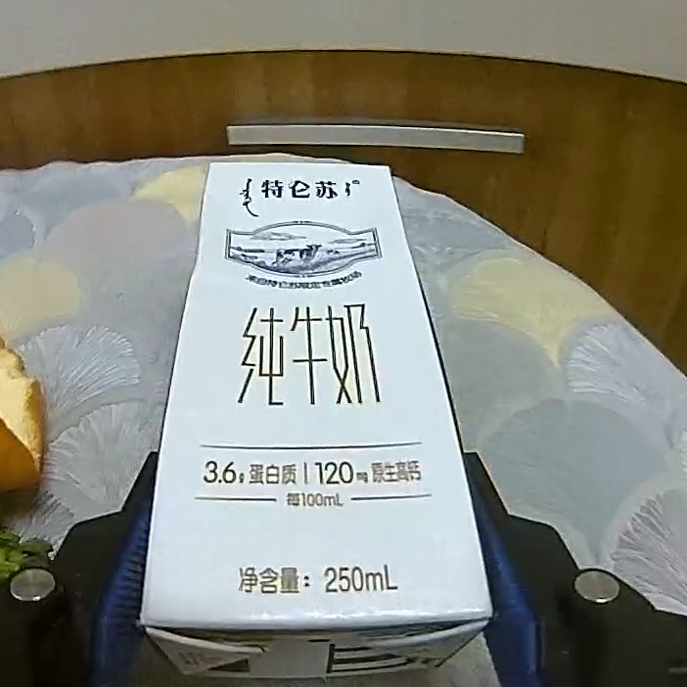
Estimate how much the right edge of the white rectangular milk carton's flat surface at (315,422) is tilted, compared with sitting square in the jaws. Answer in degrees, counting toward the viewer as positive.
-1
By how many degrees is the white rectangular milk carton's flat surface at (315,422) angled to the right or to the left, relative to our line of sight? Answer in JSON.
{"direction": "right", "degrees": 1}
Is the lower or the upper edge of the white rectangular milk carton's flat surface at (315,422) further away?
the upper edge
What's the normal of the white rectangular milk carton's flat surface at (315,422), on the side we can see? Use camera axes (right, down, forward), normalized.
x=0.04, y=-0.69, z=-0.72
